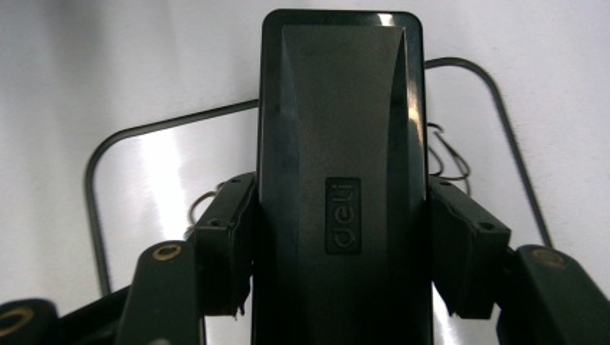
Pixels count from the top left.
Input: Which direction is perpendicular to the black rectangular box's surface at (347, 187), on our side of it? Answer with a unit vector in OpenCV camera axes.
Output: [-0.01, -0.08, -1.00]
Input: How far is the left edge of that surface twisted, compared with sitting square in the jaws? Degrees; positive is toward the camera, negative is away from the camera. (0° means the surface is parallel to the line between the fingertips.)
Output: -1
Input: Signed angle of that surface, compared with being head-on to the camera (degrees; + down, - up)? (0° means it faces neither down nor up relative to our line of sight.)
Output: -2
